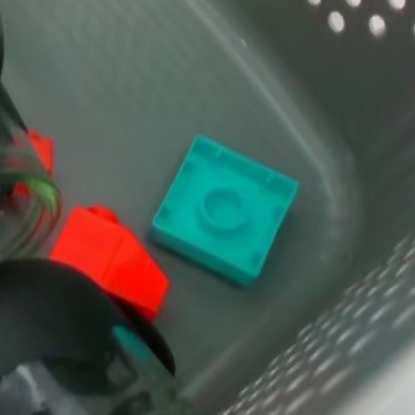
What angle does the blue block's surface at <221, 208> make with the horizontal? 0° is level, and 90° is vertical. 3°.
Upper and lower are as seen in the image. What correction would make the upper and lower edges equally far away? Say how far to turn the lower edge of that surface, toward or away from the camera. Turn it away from the camera by 28°.
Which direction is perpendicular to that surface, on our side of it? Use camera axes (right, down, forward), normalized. (0.21, -0.46, -0.86)
